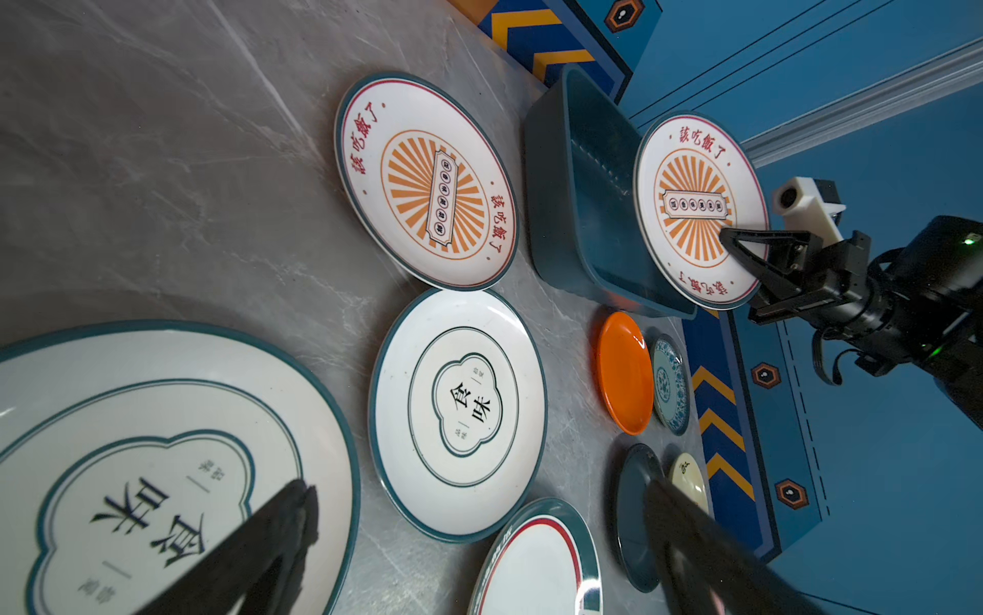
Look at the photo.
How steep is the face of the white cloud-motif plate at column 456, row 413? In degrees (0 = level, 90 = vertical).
1°
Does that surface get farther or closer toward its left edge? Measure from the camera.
closer
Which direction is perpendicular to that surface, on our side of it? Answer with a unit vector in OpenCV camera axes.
[0.70, -0.19, -0.69]
